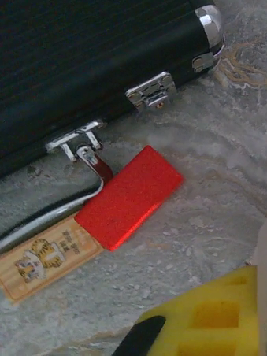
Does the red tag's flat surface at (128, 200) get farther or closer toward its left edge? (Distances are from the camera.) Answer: farther
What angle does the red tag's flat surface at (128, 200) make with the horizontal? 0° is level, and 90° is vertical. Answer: 1 deg
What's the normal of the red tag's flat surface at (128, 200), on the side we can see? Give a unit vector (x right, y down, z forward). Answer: x=-0.20, y=-0.02, z=-0.98
